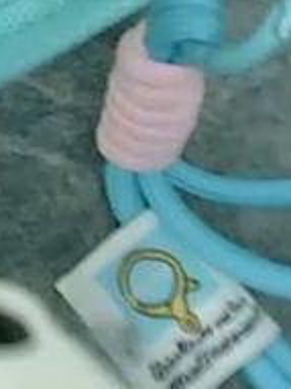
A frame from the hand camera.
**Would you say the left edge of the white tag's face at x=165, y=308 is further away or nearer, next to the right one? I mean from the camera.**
Nearer

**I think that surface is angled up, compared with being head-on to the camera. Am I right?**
Yes

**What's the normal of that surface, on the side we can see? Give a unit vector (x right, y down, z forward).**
x=0.18, y=-0.35, z=-0.92

